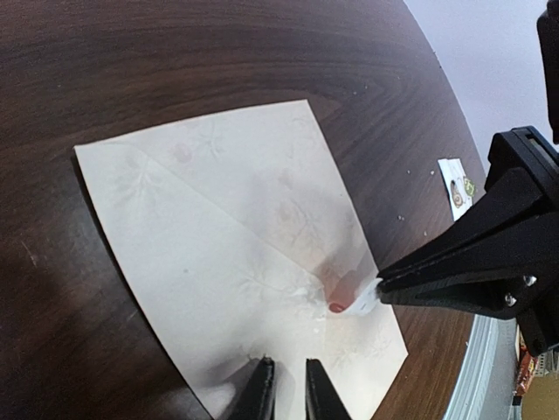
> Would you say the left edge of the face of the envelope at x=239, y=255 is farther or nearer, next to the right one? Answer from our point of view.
nearer
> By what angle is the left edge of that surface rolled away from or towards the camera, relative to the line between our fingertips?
42 deg towards the camera
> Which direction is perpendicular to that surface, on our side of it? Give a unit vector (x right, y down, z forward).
[0.64, -0.23, -0.74]
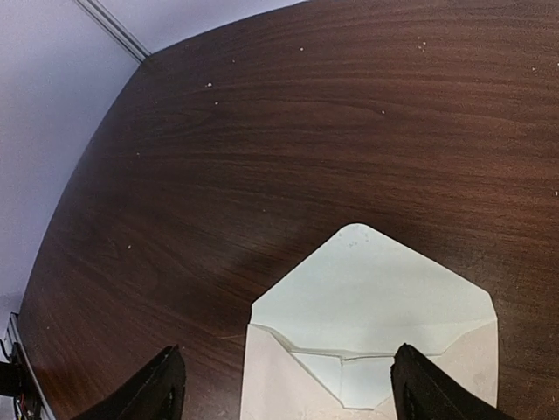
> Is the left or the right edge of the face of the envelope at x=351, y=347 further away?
the left edge
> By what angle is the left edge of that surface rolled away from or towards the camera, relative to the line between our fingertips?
24 deg away from the camera
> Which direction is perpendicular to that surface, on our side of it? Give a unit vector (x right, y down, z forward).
[-0.44, -0.41, -0.80]
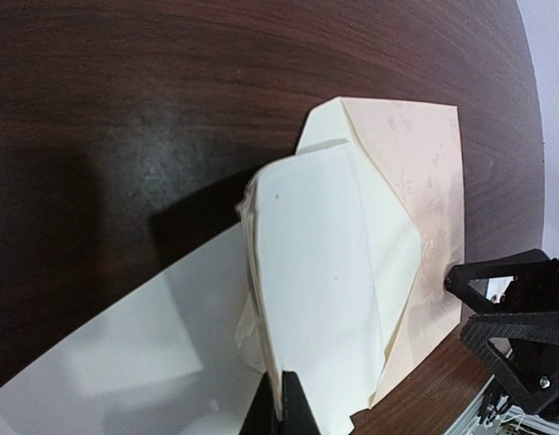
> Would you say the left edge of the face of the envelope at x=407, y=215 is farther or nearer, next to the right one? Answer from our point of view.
nearer
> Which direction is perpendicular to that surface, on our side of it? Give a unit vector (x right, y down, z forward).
[0.54, 0.07, -0.84]
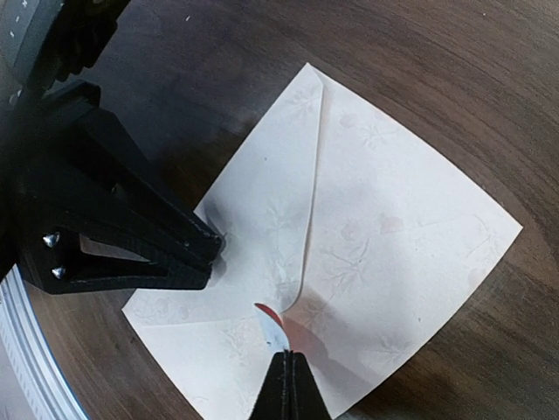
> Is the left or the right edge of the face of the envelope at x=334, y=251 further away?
the left edge
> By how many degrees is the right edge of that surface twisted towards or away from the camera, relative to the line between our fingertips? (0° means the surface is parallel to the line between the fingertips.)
20 deg towards the camera
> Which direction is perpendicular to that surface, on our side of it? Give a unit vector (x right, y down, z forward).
[-0.36, -0.12, -0.92]
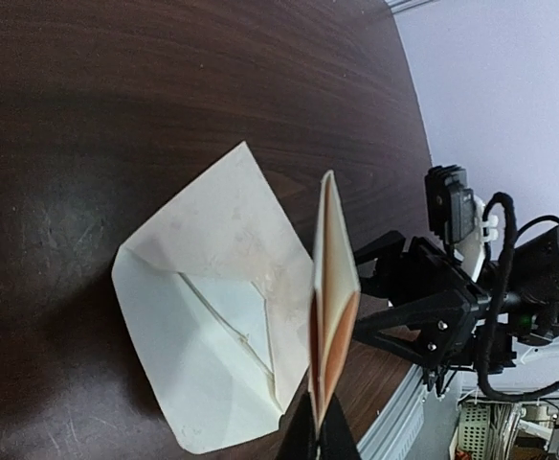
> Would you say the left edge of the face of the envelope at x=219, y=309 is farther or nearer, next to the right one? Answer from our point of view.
nearer
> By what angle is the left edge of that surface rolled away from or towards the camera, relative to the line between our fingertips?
55 deg towards the camera
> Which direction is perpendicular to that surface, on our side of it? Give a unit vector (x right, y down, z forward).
[0.74, -0.12, -0.66]
